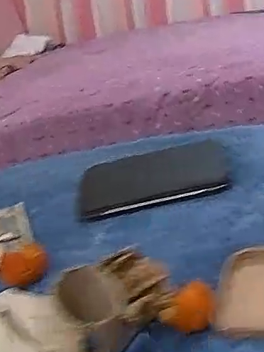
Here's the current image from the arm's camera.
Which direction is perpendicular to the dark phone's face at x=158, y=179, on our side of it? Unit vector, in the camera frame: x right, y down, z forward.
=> (-0.27, -0.78, -0.56)
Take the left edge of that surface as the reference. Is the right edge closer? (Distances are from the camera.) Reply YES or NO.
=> YES
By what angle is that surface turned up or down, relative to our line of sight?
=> up by 53 degrees
